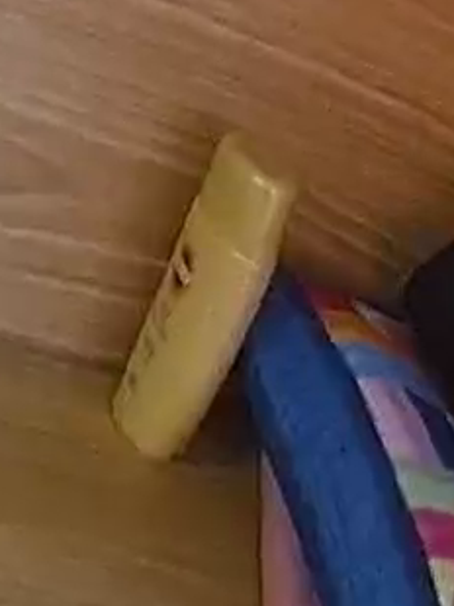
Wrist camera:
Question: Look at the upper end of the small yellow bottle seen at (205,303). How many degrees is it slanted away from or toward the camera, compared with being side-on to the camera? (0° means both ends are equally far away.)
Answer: 21 degrees toward

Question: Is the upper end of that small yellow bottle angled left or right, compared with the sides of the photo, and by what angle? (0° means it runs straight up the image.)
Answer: 22 degrees right

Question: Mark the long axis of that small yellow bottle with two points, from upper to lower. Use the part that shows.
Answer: (262,148) and (139,454)

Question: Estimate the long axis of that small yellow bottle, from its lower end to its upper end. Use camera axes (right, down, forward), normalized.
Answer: (0.40, -0.85, -0.35)

